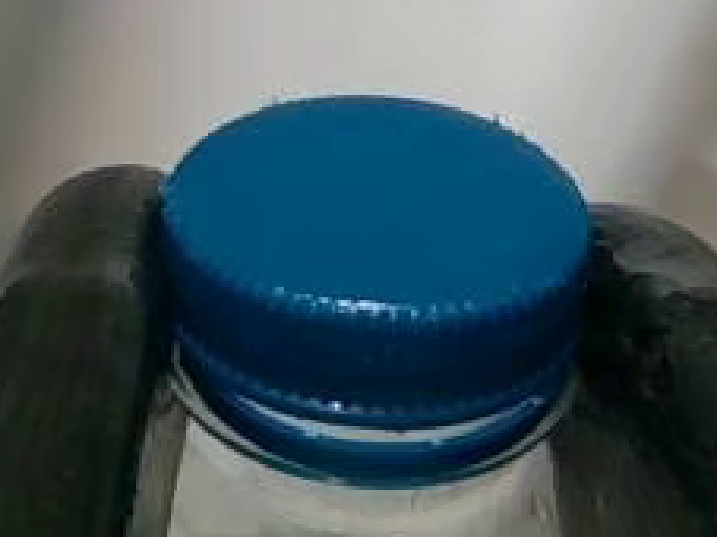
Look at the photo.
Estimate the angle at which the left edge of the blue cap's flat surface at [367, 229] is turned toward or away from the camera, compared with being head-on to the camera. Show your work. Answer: Normal (right, down, forward): x=0.03, y=-0.84, z=-0.54
Result: Toward the camera by 4°.
